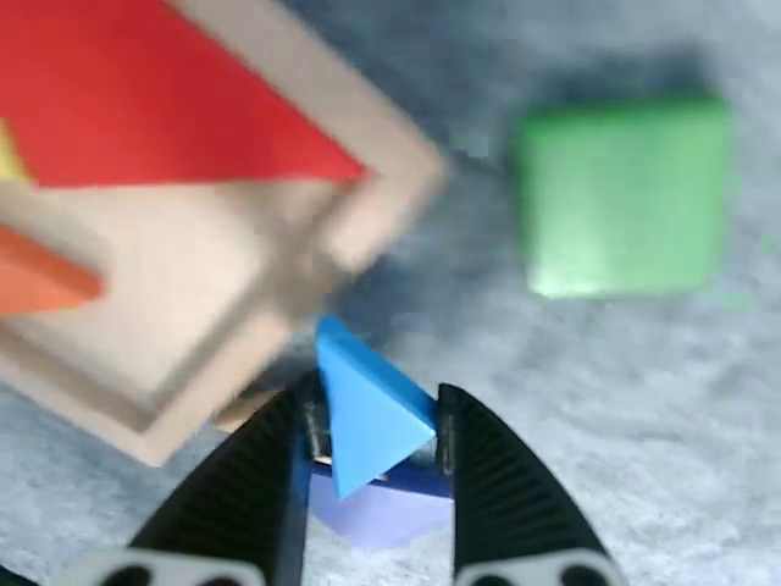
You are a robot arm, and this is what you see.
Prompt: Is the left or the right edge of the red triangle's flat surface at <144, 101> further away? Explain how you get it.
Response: Normal (right, down, forward): [-0.09, 0.51, -0.85]
Result: the left edge

